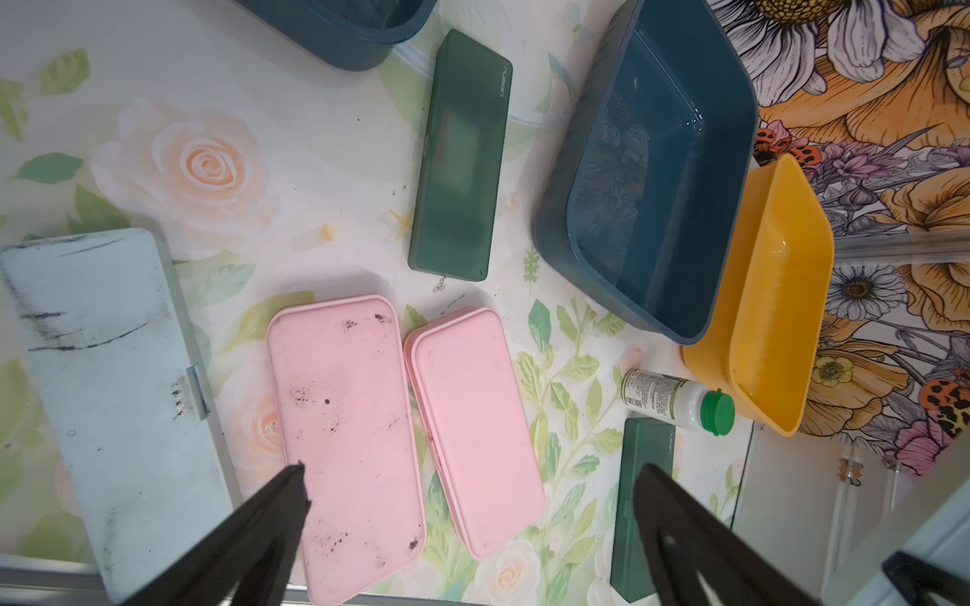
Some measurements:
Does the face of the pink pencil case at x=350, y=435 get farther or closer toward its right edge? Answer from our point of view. farther
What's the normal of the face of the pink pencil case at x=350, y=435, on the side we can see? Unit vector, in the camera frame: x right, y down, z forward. (0.51, 0.02, -0.86)
